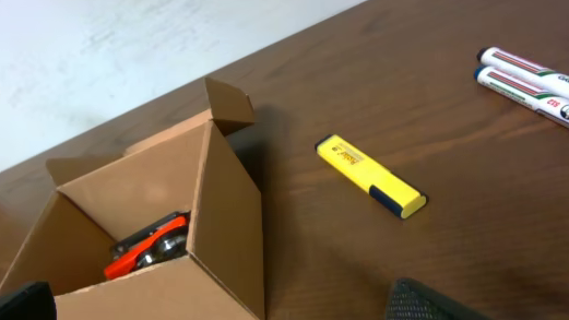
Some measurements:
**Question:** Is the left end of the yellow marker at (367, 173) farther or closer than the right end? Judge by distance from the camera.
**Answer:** Farther.

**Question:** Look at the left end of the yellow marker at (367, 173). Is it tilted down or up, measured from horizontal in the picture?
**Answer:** Up.

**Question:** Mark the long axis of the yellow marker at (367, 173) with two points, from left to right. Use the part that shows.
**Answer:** (320, 138) and (418, 211)

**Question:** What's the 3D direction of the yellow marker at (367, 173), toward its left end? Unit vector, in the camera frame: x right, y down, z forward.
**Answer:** [-0.44, -0.45, 0.78]

